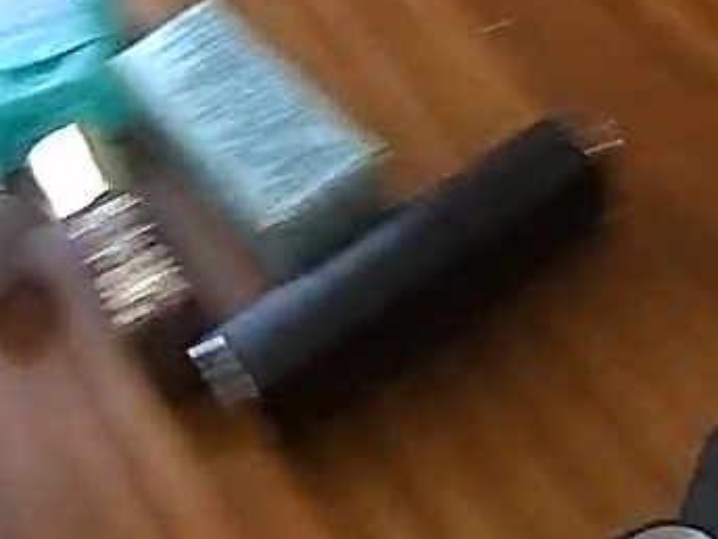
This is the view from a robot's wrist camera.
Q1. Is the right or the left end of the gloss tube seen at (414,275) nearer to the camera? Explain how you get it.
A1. Ends: right (612,140); left (221,410)
Axis, left to right (right, down, forward): [0.83, -0.55, 0.13]
Result: left

